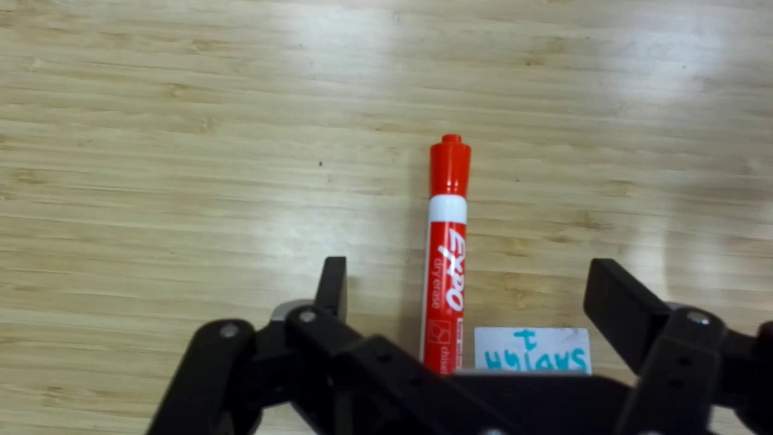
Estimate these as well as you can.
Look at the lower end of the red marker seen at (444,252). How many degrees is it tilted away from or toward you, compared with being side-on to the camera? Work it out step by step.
Ends: lower (440,374); upper (448,134)
Axis, upper to lower (right, down, forward): (-0.06, 0.98, -0.20)
Result: 8 deg toward.
